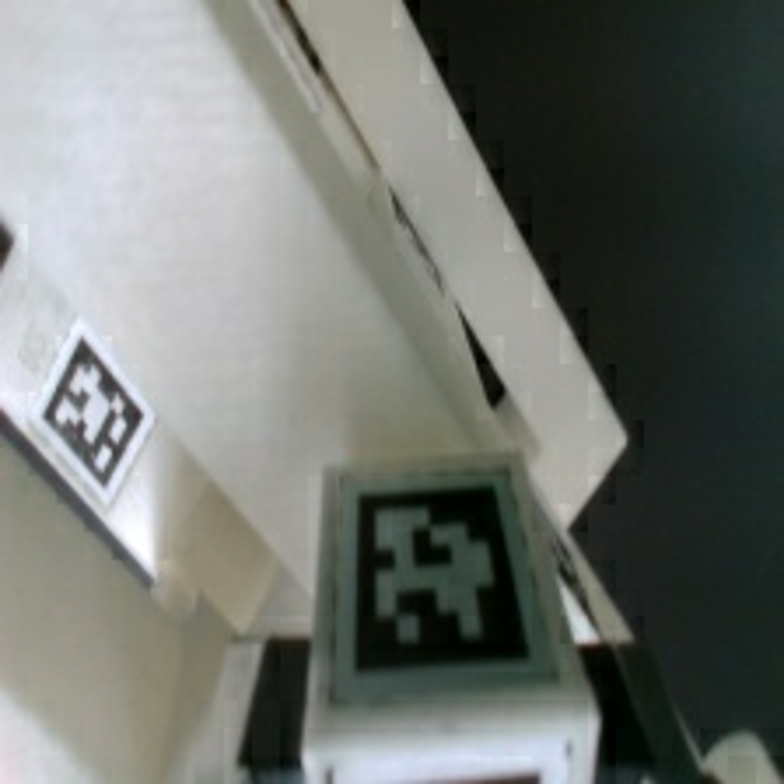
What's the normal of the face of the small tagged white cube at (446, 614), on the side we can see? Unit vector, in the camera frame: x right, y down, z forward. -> (-0.01, -0.86, -0.51)
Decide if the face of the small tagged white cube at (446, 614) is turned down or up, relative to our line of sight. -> Up.
